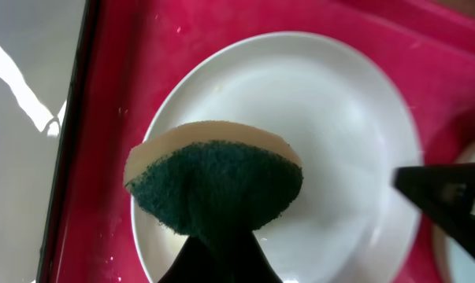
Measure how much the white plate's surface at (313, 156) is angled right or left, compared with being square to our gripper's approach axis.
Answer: 16 deg right
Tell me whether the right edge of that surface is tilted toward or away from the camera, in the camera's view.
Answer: Away
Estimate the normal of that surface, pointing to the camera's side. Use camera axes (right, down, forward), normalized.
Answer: (0.30, 0.05, -0.95)
